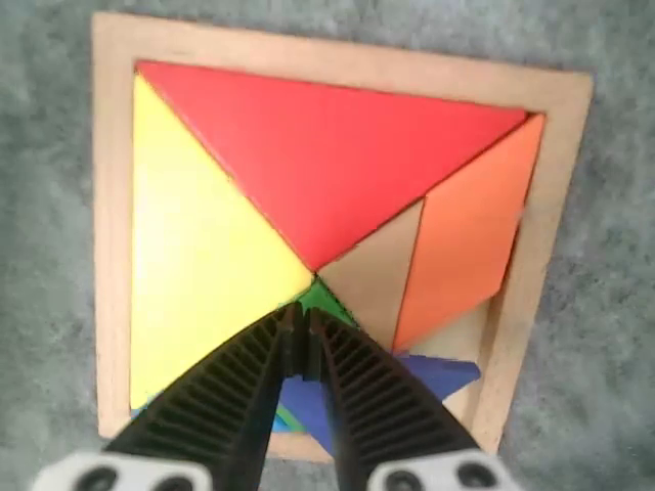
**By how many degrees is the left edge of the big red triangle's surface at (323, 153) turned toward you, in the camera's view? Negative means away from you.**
-2

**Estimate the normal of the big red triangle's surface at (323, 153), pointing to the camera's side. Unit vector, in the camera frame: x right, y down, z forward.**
x=-0.02, y=0.27, z=-0.96

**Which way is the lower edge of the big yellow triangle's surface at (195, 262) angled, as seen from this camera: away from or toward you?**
away

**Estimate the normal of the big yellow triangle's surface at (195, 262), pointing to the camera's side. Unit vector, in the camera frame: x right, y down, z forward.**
x=-0.04, y=0.27, z=-0.96

